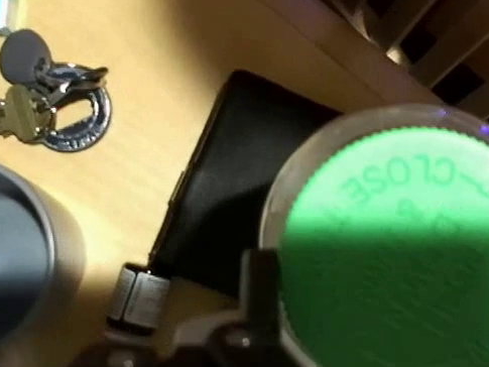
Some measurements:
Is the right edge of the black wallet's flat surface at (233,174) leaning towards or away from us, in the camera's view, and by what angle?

Towards by 3 deg

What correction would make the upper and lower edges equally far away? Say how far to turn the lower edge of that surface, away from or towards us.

Turn it away from us by 5 deg

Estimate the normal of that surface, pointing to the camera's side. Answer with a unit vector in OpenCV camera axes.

x=-0.04, y=-0.08, z=-1.00

